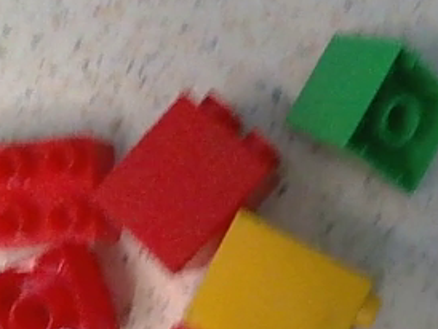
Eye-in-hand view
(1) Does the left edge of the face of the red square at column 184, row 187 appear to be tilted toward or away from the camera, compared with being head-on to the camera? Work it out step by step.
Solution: Normal (right, down, forward): [-0.21, -0.10, -0.97]
Result: away
